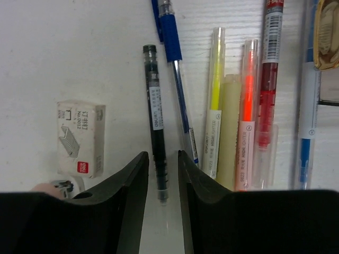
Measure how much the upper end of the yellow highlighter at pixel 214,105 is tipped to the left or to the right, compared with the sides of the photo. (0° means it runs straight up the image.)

To the right by 3 degrees

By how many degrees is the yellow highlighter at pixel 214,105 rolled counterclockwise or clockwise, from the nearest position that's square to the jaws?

Clockwise by 4 degrees

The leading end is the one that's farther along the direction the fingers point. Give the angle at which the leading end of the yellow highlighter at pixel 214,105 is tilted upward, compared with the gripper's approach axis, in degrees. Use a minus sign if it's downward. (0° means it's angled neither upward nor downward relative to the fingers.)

48

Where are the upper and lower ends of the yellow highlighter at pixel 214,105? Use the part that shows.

218,27 and 209,178

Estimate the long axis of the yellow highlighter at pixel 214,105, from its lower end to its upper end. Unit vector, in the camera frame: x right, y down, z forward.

[0.03, -0.99, -0.13]

